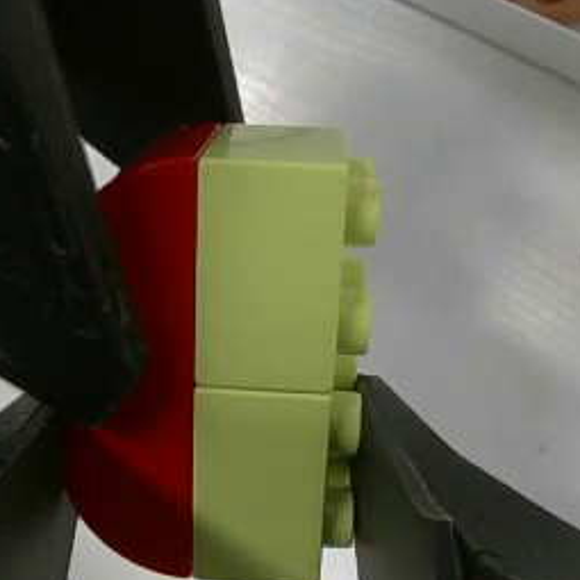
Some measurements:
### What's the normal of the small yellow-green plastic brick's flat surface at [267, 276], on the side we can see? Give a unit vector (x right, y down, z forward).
(-0.03, 0.30, -0.95)

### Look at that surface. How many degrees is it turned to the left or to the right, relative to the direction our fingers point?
Left by 4°

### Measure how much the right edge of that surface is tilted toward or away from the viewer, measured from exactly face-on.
Toward by 3°

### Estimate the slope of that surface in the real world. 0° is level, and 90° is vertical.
29°

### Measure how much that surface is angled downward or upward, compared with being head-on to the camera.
Down by 17°

